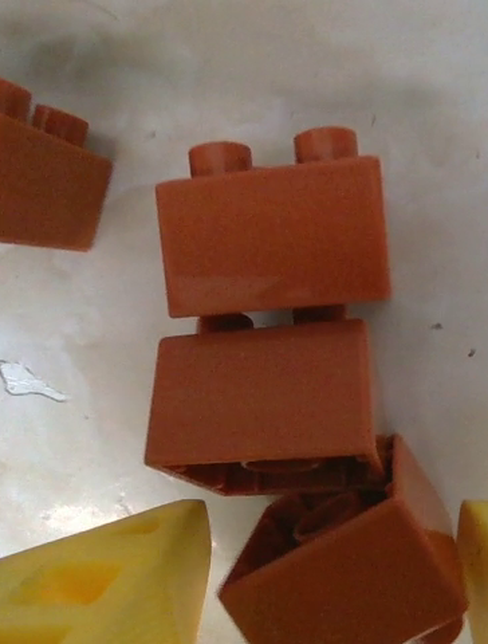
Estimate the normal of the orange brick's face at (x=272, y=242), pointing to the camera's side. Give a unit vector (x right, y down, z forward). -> [-0.28, 0.09, -0.95]
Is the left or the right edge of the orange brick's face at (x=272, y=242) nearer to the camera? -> right
